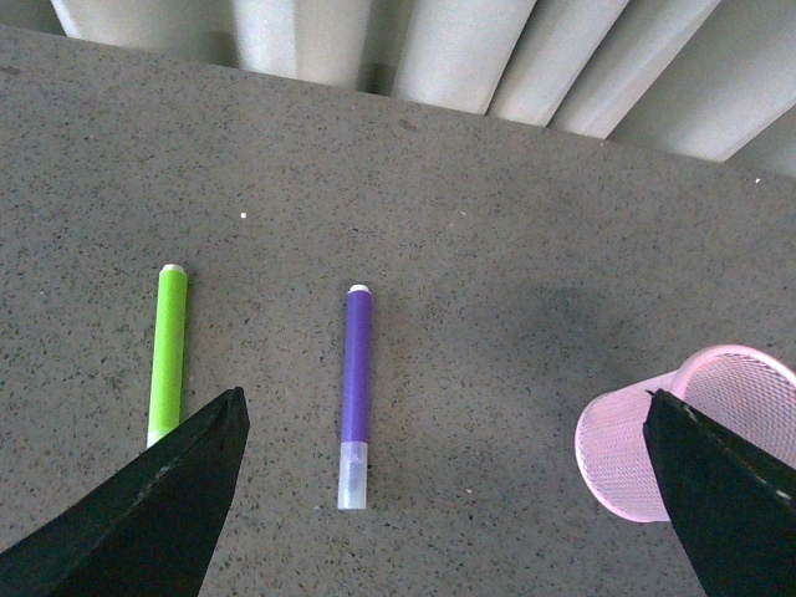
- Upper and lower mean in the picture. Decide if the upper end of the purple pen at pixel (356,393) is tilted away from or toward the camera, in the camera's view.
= away
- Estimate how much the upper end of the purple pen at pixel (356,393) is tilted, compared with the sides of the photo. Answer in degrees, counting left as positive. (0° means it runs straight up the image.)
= -1
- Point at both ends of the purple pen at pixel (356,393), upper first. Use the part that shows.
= (358,285) and (353,509)
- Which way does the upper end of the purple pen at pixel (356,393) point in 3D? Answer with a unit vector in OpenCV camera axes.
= (-0.01, -0.90, 0.45)
